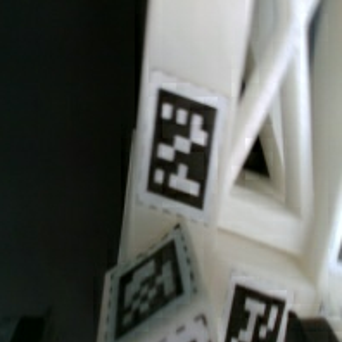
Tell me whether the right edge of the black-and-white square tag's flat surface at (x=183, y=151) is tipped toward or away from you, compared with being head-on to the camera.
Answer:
away from me
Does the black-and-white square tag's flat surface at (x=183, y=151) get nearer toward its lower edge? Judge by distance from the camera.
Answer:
no
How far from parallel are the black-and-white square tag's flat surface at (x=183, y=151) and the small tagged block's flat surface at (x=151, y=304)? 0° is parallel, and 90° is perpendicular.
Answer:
89 degrees
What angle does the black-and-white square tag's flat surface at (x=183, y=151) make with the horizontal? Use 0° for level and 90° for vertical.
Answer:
2 degrees
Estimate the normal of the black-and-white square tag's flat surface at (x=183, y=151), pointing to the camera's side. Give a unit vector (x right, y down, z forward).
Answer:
x=0.10, y=0.26, z=-0.96
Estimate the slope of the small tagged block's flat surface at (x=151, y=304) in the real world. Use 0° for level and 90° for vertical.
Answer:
89 degrees
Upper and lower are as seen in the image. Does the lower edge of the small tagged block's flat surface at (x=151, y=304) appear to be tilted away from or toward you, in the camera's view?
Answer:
toward me
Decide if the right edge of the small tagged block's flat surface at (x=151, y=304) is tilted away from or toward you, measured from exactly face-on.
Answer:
toward me
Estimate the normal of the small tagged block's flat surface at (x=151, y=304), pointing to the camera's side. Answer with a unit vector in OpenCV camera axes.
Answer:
x=-0.37, y=-0.88, z=-0.30
